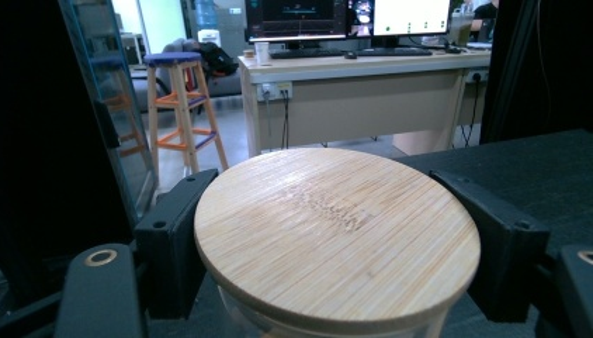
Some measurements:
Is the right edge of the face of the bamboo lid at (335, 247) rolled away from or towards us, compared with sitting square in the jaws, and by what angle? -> Away by 1 degree
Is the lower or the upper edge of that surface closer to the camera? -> Lower
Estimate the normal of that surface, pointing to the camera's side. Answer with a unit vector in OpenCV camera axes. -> [0.02, -0.86, -0.51]
